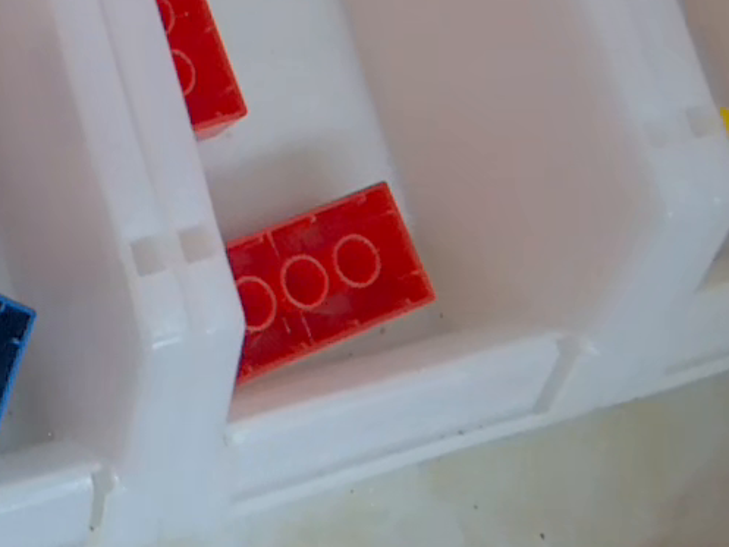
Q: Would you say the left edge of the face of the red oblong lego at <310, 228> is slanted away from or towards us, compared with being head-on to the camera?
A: towards us
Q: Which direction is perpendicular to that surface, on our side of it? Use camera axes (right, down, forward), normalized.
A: (0.50, -0.17, -0.85)
